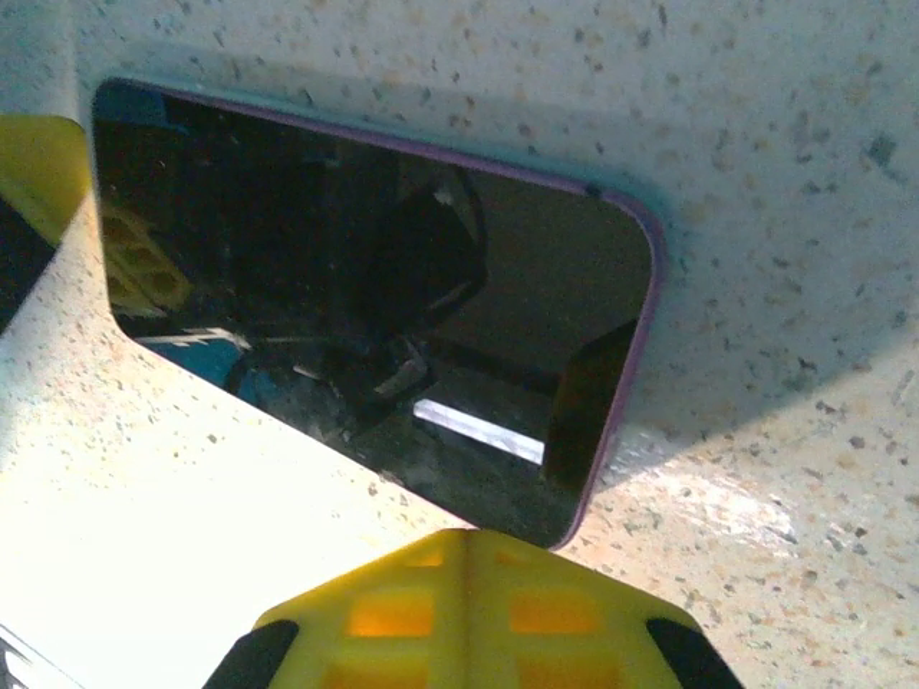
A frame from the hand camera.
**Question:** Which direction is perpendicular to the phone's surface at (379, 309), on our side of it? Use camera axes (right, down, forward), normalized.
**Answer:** (-0.45, 0.33, -0.83)

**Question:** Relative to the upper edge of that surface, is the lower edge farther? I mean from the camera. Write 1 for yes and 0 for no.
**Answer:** 1

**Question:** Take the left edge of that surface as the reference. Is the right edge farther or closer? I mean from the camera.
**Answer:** closer

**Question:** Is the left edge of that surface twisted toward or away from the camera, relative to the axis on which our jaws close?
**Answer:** away

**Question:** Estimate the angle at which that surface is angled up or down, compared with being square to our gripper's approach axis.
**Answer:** up by 5°

